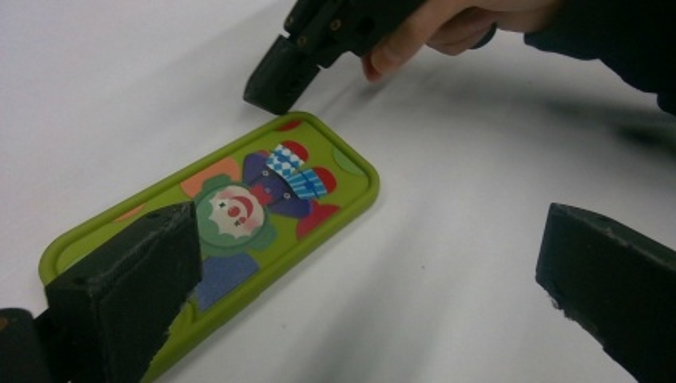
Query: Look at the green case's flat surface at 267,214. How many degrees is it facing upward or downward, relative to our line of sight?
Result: upward by 30°
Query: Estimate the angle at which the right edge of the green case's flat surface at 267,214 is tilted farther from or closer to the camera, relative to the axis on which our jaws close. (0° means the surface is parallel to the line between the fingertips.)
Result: farther from the camera by 6°
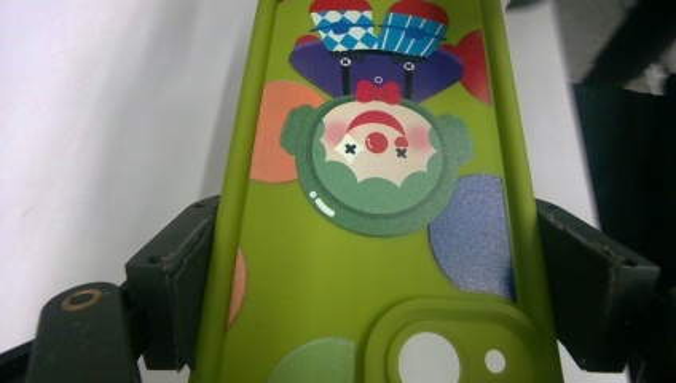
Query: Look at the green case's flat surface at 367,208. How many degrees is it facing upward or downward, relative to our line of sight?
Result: upward by 17°
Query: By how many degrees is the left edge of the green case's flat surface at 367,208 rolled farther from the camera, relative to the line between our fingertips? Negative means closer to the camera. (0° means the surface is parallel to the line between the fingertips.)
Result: -1
